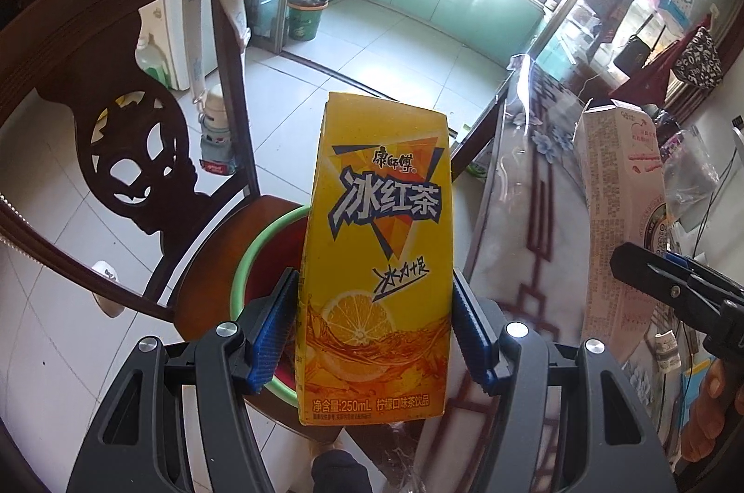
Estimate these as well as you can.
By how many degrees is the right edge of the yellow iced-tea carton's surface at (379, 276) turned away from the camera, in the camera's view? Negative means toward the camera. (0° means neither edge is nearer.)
15
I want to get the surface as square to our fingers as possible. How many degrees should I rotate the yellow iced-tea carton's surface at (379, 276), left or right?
Turn it left by 15 degrees.
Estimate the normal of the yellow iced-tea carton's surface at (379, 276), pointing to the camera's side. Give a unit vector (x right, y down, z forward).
[0.24, -0.09, -0.97]
